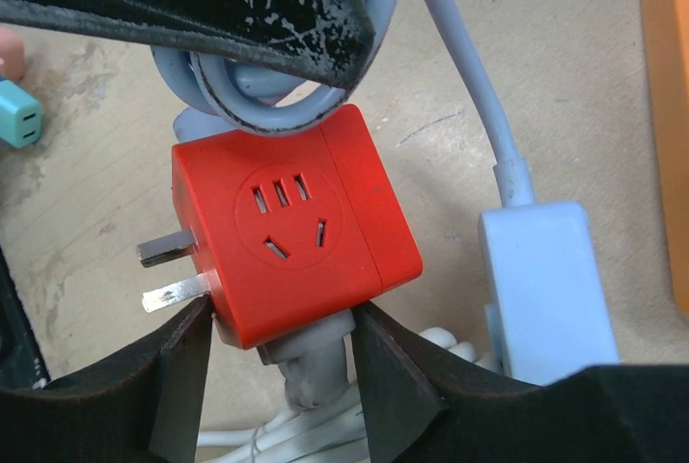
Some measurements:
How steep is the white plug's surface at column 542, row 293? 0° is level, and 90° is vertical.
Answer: 5 degrees.
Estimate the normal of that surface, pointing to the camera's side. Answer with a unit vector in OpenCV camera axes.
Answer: (-0.24, -0.24, -0.94)
